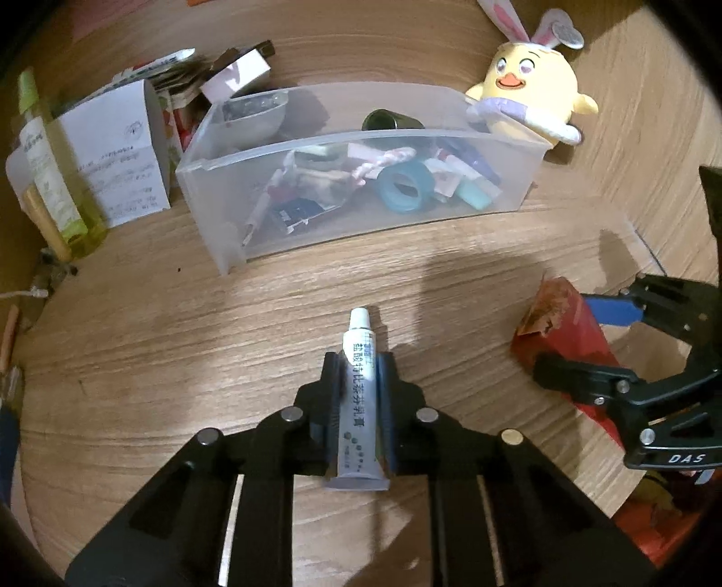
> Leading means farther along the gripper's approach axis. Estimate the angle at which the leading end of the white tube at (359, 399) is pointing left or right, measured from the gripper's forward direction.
Right by 1 degree
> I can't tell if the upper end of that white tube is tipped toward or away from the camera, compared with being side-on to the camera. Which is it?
Away
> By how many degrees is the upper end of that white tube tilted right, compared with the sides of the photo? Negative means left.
1
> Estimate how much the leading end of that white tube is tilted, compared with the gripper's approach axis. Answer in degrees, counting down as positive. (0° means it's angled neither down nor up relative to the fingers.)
-25
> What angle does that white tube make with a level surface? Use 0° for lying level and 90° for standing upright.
13 degrees
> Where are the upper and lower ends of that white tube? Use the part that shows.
(360, 307) and (357, 490)
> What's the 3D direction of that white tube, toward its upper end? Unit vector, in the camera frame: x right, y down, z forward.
(0.01, -0.65, 0.76)
